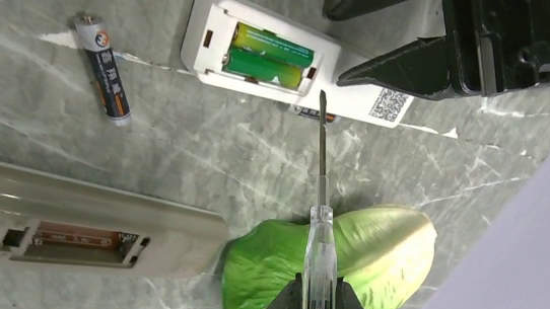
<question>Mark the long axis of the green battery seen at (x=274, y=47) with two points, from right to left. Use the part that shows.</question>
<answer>(x=312, y=61) and (x=234, y=32)</answer>
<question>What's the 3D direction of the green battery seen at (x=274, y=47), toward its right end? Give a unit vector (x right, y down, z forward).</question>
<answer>x=0.78, y=0.09, z=0.62</answer>
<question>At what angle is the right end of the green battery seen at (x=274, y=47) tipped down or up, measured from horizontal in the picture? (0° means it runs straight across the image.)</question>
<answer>Down by 20 deg.</answer>
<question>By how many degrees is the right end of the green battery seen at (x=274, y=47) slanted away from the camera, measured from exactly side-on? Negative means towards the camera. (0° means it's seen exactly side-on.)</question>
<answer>36</answer>
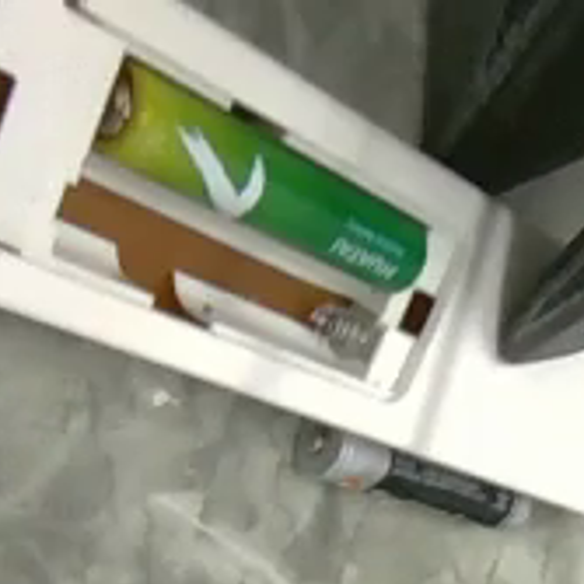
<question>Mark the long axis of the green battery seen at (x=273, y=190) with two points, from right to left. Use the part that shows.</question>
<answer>(x=424, y=263) and (x=106, y=108)</answer>
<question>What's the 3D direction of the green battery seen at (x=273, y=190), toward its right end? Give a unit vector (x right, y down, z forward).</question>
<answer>x=0.75, y=0.27, z=0.60</answer>
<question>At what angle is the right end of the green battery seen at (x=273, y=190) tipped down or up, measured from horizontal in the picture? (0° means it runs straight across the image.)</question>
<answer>Down by 26 deg.</answer>
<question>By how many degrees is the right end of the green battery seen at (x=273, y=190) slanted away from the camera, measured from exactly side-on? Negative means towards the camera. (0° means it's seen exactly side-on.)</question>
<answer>36</answer>
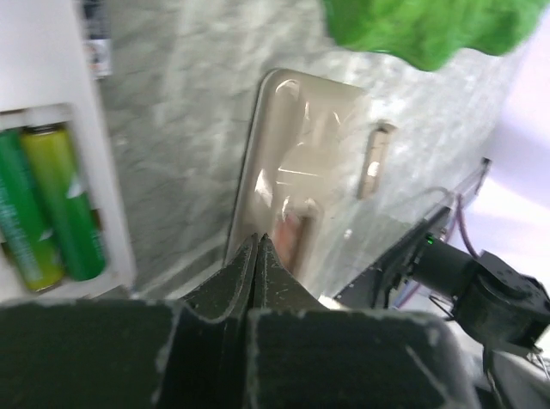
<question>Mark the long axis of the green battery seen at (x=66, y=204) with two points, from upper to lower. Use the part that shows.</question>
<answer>(x=40, y=125) and (x=91, y=278)</answer>
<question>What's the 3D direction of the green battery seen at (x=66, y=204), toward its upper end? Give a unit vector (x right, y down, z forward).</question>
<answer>x=0.02, y=-0.87, z=-0.49</answer>
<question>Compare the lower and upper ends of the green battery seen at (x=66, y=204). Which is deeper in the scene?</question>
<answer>Lower.</answer>
